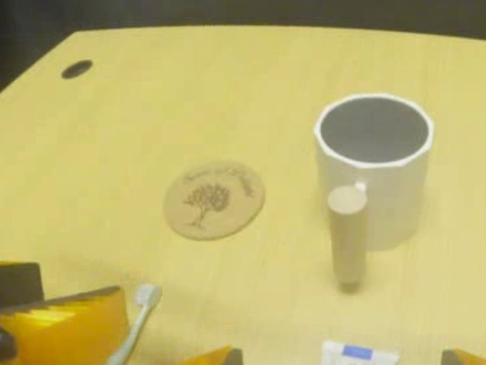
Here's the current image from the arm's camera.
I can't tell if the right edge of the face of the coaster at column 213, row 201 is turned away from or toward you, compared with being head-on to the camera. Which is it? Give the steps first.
Normal (right, down, forward): (-0.19, -0.67, -0.72)
Result: toward
